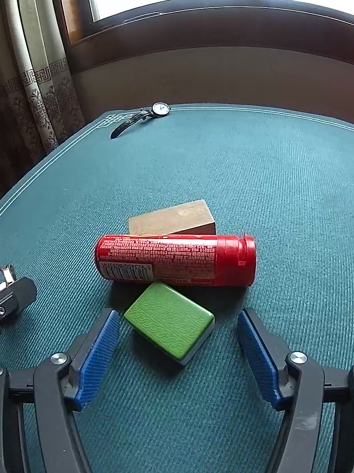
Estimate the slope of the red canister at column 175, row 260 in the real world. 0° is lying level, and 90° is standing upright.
0°

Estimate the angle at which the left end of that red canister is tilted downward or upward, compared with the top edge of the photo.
1° up

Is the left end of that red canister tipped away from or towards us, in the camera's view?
away

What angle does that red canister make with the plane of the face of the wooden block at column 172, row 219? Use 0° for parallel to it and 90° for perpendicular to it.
0°

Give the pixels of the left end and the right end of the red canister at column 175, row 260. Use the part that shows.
column 94, row 259 and column 255, row 260

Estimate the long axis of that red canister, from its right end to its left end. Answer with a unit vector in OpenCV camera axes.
(-0.98, 0.01, 0.20)

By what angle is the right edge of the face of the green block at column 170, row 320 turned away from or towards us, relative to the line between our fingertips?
7° towards

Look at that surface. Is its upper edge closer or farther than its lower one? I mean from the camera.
farther

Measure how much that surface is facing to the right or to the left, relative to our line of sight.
10° left

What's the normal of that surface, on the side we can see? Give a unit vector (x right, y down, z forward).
(-0.13, -0.65, -0.75)

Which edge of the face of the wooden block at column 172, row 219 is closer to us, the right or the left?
right

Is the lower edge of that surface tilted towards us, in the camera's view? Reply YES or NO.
YES

